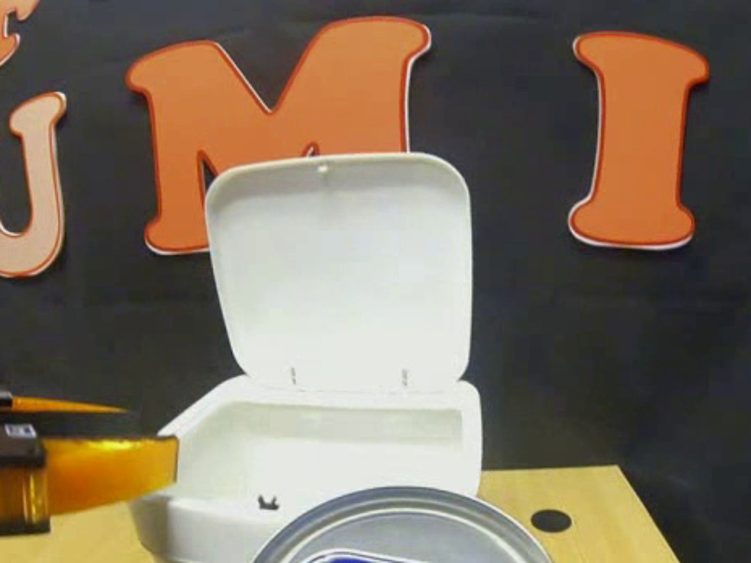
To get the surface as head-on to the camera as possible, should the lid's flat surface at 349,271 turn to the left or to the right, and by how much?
Turn it right by 14 degrees
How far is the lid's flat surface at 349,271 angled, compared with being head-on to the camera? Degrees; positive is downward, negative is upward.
16
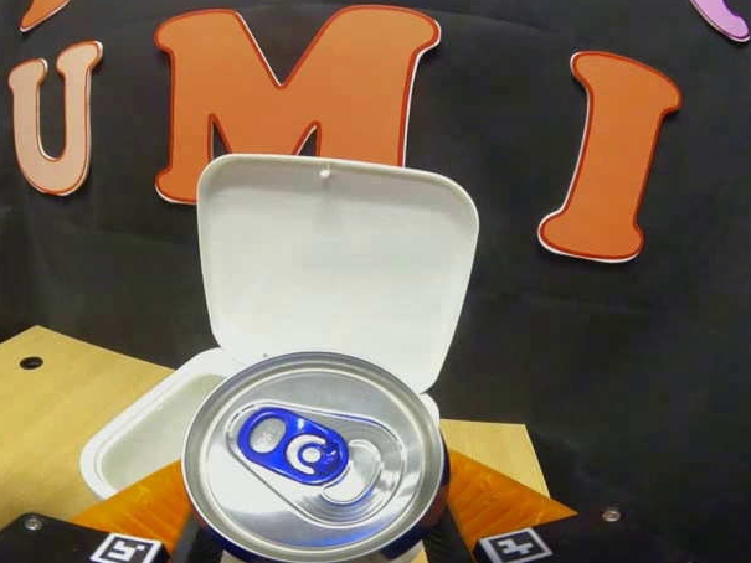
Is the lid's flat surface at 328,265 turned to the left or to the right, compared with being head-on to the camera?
Left
